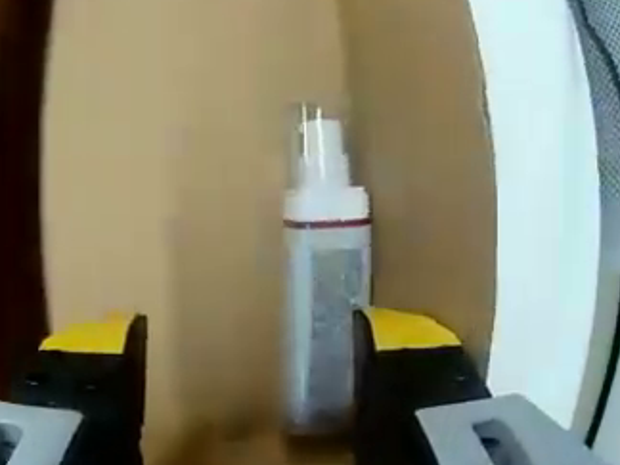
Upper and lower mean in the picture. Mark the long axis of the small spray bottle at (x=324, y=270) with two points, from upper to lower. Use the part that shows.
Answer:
(x=323, y=103) and (x=314, y=434)
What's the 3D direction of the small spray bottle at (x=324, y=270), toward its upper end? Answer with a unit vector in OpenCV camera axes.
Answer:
(0.00, -1.00, -0.02)
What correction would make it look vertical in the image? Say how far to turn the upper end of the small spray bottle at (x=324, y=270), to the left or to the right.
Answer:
Turn it 1° left.
